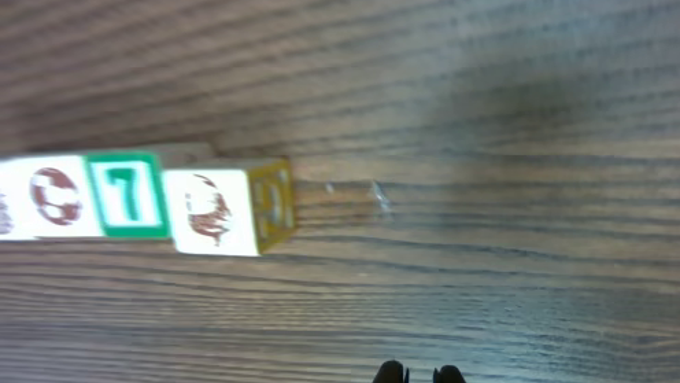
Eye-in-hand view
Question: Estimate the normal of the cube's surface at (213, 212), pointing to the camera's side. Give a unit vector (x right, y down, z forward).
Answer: [-0.35, 0.20, -0.92]

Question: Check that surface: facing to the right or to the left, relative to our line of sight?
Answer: left

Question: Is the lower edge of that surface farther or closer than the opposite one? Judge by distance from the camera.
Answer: farther

